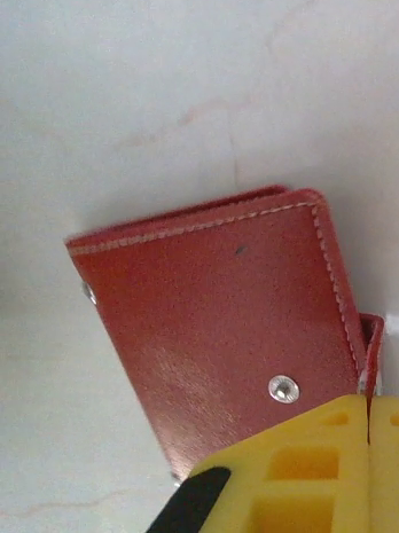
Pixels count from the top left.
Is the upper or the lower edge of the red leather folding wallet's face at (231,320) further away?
lower

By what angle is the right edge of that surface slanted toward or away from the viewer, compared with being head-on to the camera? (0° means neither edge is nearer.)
toward by 27 degrees

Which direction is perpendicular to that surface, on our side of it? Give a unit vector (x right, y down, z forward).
[-0.46, 0.34, -0.82]

